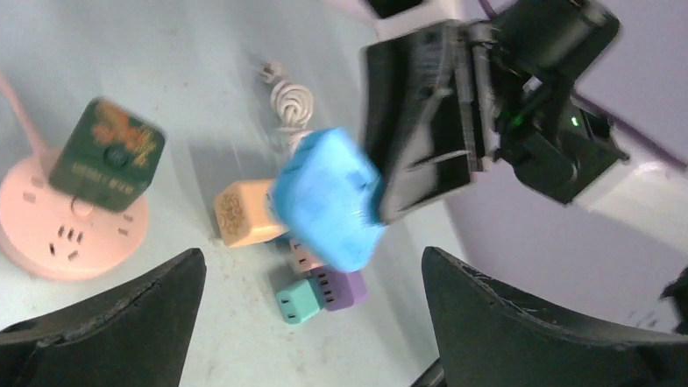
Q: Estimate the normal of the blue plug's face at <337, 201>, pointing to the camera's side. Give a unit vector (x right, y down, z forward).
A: [0.63, 0.04, -0.77]
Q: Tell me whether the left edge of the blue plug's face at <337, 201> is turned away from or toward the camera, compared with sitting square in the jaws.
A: toward
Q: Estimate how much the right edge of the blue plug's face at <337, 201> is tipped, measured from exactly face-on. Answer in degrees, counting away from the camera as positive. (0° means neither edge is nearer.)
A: 39
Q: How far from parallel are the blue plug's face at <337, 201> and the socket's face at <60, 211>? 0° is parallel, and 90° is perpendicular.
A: 25 deg
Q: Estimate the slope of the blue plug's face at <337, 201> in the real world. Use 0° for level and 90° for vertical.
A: 27 deg
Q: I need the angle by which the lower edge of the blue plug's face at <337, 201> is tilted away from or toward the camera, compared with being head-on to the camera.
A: 4 deg away
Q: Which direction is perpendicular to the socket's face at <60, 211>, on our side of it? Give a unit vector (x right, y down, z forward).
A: [0.75, -0.32, -0.57]
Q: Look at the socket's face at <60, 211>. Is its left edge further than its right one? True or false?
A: false
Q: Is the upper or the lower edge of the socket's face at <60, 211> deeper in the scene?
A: upper
